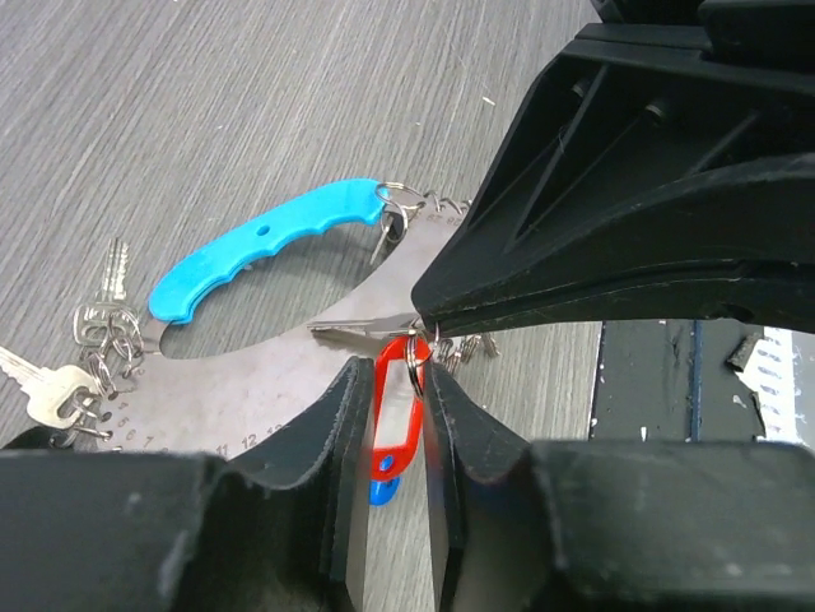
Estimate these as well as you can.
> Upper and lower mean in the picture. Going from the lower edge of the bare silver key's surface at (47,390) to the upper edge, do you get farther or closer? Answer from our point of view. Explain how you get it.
Normal (right, down, forward): (0.25, -0.36, -0.90)
Result: Farther.
